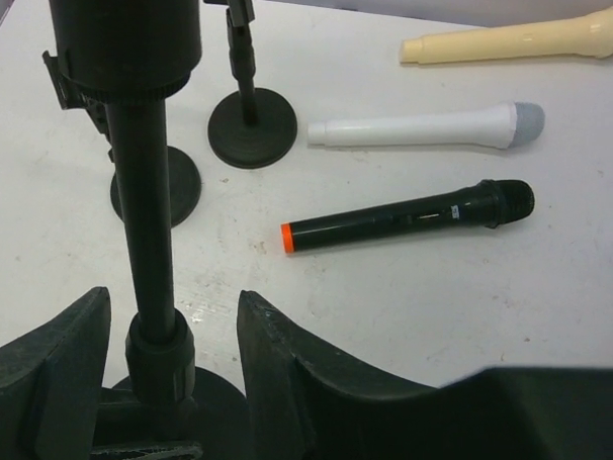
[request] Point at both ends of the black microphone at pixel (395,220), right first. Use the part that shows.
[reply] (533,195) and (283,239)
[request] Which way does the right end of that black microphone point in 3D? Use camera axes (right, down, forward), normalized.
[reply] (0.98, -0.18, 0.02)
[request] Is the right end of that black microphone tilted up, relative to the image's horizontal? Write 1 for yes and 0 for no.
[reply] 1
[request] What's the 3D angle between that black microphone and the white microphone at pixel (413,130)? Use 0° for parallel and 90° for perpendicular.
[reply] 12°
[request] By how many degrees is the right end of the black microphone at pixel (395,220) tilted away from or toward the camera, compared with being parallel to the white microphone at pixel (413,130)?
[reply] 4° away
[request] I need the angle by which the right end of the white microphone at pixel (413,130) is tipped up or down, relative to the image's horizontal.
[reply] 2° up
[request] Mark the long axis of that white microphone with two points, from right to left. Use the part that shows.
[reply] (544,124) and (308,134)
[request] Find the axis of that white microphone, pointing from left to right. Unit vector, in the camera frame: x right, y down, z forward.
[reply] (1.00, 0.02, -0.04)
